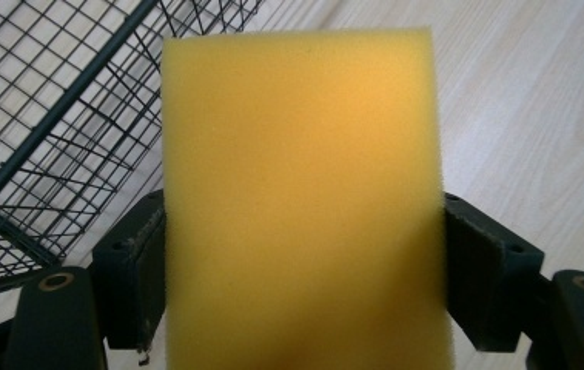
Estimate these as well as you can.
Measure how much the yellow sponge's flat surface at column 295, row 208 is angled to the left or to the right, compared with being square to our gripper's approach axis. left by 1°
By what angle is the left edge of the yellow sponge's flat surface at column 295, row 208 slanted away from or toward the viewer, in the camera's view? toward by 3°
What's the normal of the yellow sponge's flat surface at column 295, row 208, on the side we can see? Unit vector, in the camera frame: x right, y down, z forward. (0.05, -0.02, -1.00)
